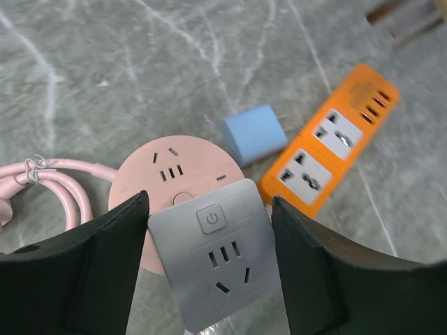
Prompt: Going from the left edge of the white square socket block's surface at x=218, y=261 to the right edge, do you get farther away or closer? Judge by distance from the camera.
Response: Farther away.

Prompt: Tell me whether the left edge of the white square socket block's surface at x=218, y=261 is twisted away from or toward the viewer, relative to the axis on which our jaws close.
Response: Toward the viewer.

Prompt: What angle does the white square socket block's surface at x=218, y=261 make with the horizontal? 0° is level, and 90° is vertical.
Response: 5°.

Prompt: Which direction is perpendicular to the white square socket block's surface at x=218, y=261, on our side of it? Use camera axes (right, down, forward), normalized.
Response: (0.21, -0.21, -0.96)

